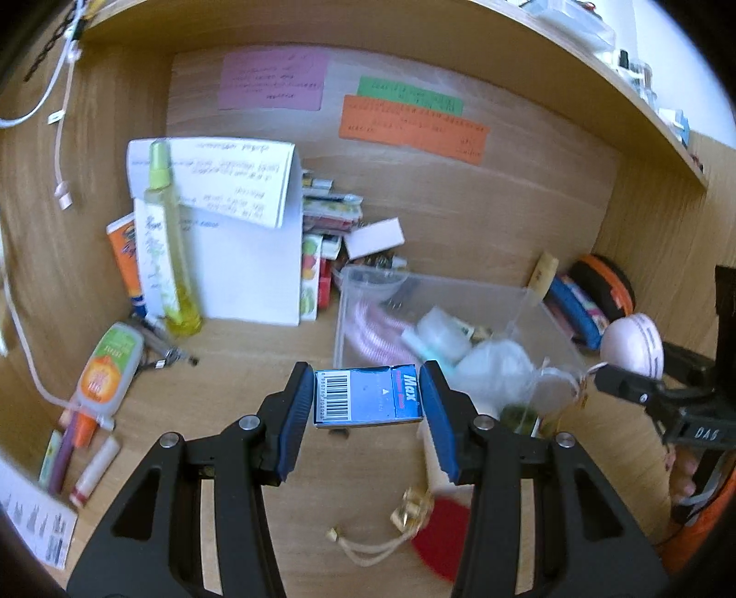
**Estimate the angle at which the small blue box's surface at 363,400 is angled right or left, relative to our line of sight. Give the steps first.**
Normal (right, down, forward): x=-0.12, y=-0.57, z=-0.81
Result: left by 8 deg

